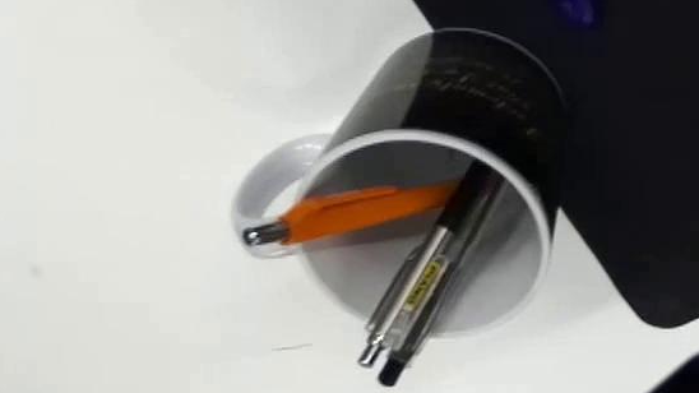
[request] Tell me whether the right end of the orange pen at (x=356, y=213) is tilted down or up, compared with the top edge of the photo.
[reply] Up
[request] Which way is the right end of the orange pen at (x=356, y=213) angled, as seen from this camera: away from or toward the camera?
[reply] Away from the camera
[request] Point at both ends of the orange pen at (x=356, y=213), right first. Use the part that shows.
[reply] (x=458, y=190) and (x=243, y=238)
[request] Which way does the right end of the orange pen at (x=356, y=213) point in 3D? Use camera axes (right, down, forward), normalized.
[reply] x=0.77, y=-0.17, z=0.61
